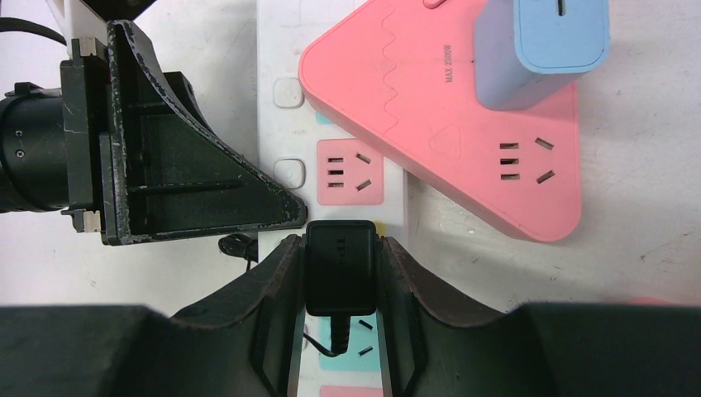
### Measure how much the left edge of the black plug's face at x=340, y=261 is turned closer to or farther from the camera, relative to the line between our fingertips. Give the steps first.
Normal (right, down, forward): [0.02, -0.26, -0.96]
Line between the fingertips: [1.00, 0.00, 0.01]
Result: 1 degree closer to the camera.

